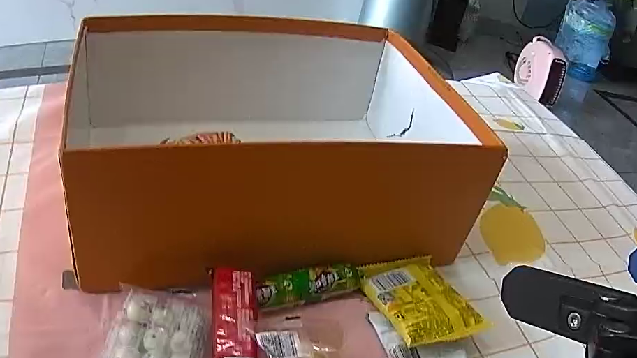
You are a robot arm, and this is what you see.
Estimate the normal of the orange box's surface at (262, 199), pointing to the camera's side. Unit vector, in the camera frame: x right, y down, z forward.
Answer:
(0.30, 0.61, -0.74)
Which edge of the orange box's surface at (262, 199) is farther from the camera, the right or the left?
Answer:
Right.
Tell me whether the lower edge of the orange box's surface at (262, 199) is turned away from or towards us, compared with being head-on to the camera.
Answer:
Away.
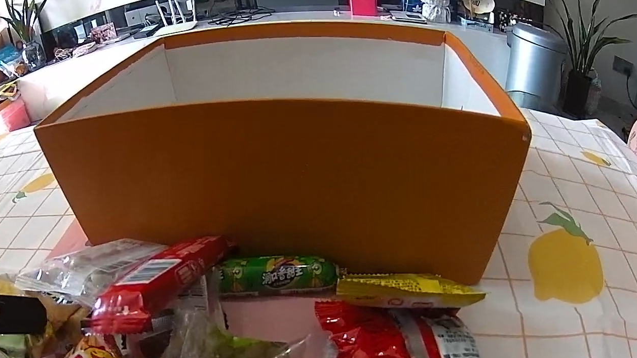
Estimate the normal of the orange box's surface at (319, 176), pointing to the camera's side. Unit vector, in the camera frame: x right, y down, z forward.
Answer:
(-0.11, 0.56, -0.82)
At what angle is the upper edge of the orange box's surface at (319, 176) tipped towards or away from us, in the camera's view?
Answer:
34 deg towards.
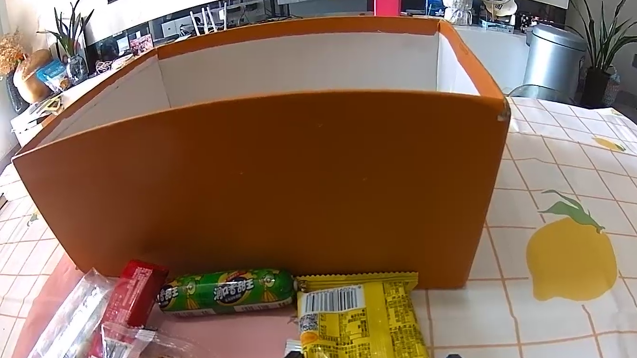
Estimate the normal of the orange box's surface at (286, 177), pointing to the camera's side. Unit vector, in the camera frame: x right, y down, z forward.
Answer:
(-0.15, 0.57, -0.81)
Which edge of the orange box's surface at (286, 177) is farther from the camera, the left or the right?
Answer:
Left.
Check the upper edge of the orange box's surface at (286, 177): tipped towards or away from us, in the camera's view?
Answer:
Towards.
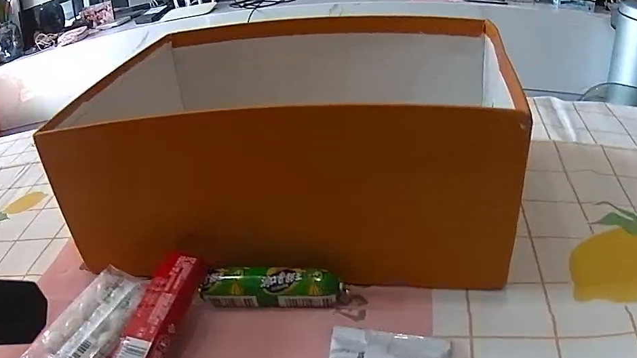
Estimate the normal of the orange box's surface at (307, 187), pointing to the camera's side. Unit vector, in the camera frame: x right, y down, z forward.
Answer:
(-0.18, 0.51, -0.84)
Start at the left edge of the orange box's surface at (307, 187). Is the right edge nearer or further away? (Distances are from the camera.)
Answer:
Nearer.
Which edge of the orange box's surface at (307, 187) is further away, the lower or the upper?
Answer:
Lower.
